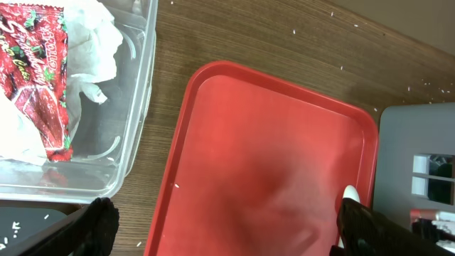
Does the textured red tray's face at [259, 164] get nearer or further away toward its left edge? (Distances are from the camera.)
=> Nearer
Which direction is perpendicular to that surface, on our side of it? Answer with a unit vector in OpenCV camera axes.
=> [0.29, -0.04, -0.96]
